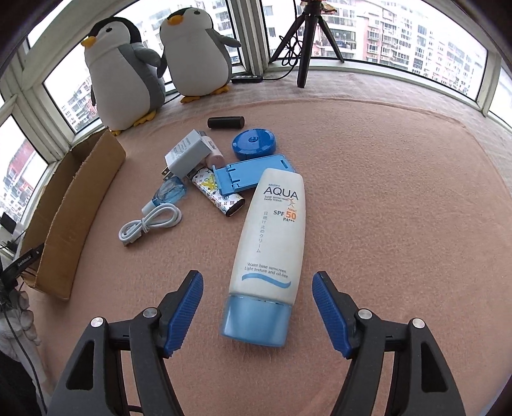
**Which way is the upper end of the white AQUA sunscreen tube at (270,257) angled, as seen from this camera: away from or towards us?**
Away

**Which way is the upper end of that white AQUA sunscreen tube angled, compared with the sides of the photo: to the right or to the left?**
Right

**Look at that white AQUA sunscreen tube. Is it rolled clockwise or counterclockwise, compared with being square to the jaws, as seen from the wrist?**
CW

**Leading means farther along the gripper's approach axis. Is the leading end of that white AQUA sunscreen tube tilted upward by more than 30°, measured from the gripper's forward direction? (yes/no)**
Yes

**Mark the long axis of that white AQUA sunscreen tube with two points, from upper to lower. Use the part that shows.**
(283,169) and (254,344)

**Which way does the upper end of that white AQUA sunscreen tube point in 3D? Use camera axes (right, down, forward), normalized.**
[0.18, -0.82, 0.54]

